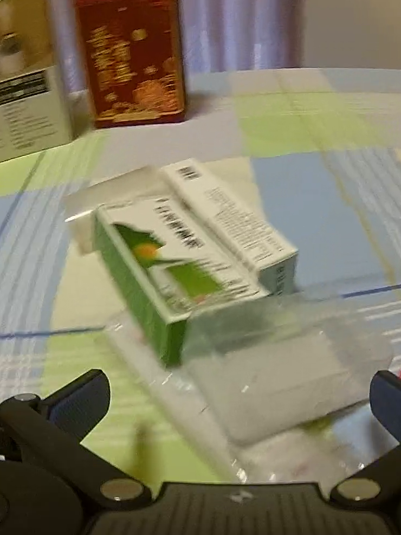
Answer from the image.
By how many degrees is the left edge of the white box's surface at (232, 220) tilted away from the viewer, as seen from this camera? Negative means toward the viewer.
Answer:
5
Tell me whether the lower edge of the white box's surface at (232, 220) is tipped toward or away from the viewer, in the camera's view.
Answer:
toward
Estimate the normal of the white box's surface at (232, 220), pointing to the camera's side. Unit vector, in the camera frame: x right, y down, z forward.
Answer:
(-0.11, -0.71, -0.70)
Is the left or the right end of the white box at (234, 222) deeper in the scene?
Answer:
left
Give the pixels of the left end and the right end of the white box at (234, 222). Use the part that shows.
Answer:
(170, 161) and (297, 285)
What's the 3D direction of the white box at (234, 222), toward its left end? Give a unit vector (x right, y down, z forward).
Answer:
(-0.48, -0.59, 0.65)
